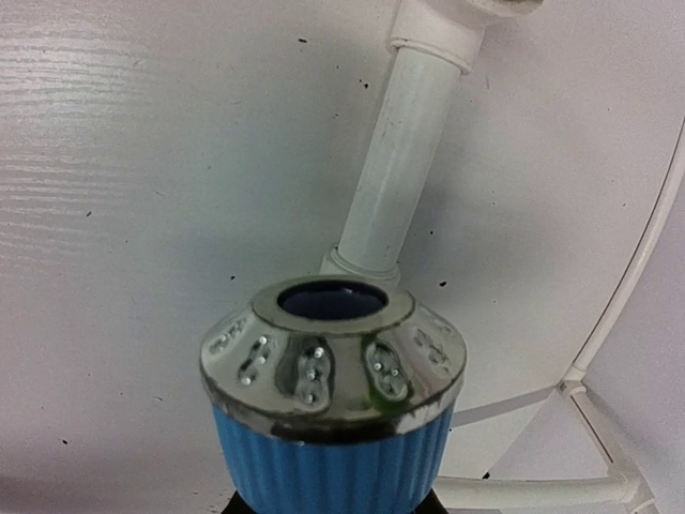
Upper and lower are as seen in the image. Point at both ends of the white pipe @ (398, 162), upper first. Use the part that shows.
(430, 54) and (364, 269)
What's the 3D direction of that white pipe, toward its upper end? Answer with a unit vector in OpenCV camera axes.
[0.26, -0.88, -0.39]
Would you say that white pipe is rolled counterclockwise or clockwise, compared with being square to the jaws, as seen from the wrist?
Clockwise
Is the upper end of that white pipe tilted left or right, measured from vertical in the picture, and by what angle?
Right by 17°
